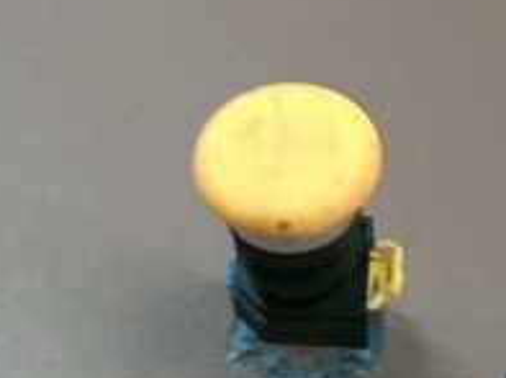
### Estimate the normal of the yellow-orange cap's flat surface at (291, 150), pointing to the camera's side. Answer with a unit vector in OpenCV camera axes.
x=-0.15, y=-0.59, z=-0.80

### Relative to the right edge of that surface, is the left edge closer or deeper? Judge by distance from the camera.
deeper

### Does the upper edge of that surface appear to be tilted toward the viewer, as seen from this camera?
no

